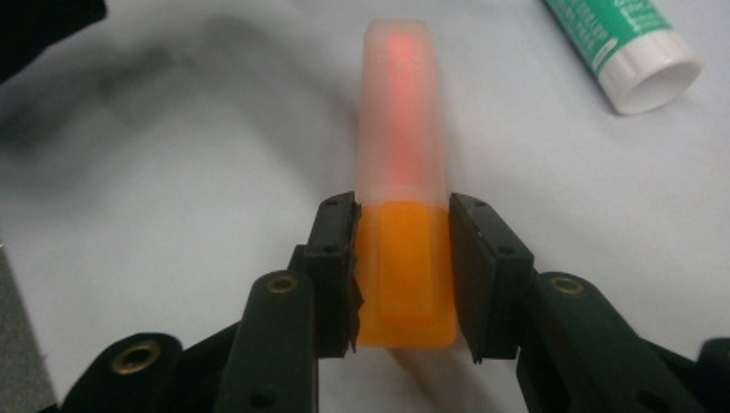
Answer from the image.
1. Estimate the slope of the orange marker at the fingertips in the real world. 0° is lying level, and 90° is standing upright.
4 deg
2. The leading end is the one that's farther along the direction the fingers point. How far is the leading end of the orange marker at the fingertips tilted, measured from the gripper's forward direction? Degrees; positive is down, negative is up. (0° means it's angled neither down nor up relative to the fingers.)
-42
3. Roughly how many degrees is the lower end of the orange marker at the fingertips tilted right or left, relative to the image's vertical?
right by 1 deg
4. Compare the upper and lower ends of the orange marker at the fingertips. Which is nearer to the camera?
lower
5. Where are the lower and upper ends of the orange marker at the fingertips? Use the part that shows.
<404, 346> and <398, 21>
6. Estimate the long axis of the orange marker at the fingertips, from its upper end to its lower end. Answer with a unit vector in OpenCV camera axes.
x=-0.03, y=0.86, z=-0.50
